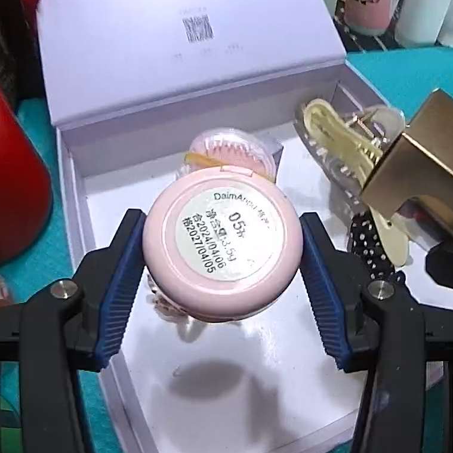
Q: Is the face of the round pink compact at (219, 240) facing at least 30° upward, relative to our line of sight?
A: No
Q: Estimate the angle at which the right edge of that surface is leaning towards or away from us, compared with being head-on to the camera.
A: Away from us by 2°
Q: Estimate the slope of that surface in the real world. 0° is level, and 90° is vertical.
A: 4°
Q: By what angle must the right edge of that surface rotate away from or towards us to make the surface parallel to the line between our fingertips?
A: Turn it towards us by 1°
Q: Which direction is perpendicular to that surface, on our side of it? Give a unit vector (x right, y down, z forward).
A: x=0.06, y=-0.38, z=-0.93
